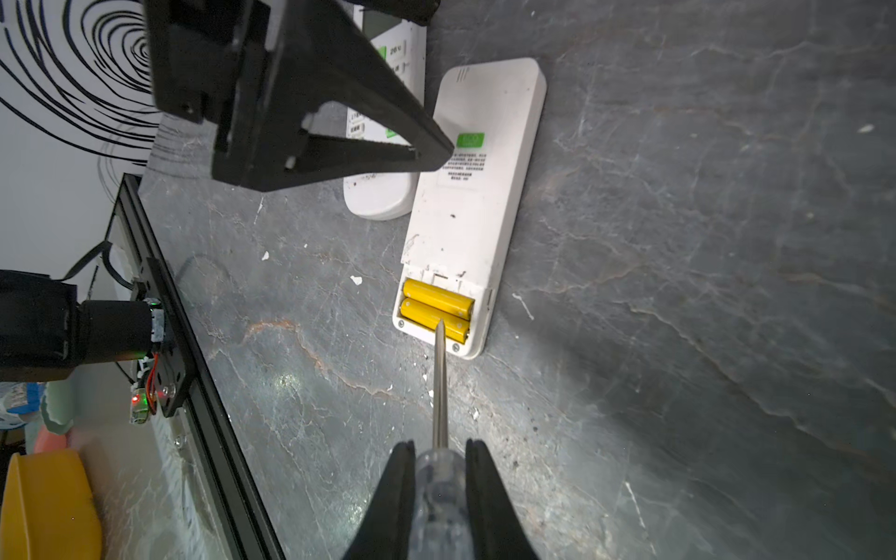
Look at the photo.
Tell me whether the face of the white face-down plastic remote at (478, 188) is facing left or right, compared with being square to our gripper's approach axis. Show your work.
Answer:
Normal (right, down, forward): (-0.50, -0.07, -0.86)
Fingers: (-0.04, -0.45, 0.89)
Result: left
